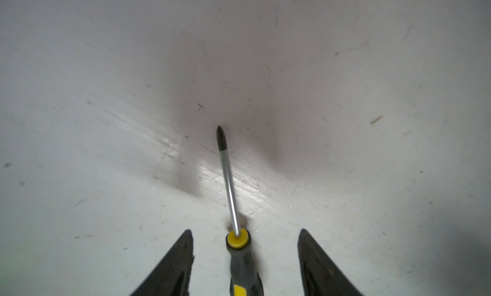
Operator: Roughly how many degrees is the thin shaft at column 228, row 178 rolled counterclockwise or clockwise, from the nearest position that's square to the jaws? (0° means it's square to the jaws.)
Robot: 7 deg CCW
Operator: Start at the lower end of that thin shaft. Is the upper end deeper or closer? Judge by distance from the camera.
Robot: Closer
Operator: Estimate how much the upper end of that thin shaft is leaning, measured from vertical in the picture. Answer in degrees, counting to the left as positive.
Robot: 10
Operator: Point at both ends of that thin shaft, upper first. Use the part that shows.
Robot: column 219, row 126 and column 238, row 237
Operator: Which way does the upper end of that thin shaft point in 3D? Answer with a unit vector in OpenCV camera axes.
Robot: x=-0.12, y=-0.90, z=-0.42
